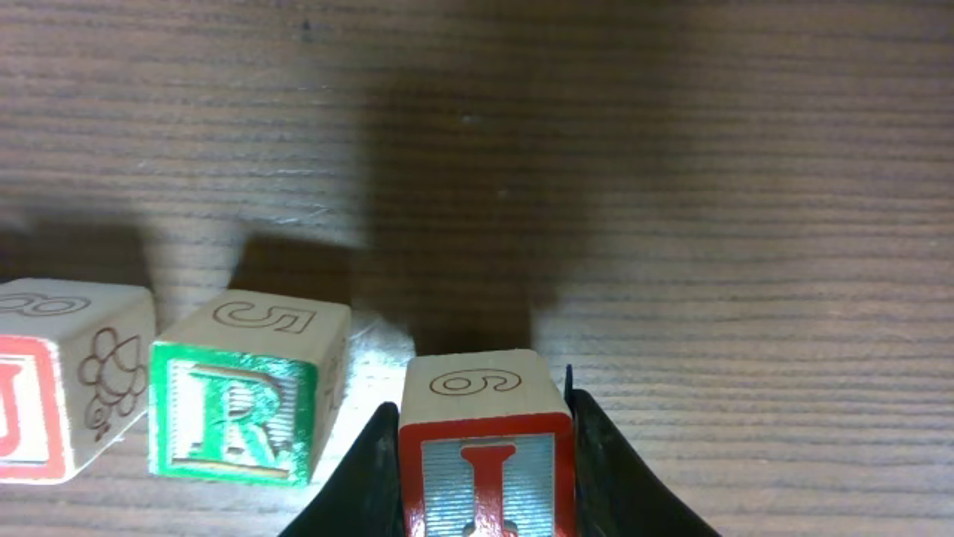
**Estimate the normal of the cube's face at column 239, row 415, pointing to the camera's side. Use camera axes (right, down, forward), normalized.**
[0.08, 0.24, -0.97]

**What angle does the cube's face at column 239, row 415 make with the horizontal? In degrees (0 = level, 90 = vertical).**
2°

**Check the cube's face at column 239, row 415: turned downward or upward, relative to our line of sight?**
Down

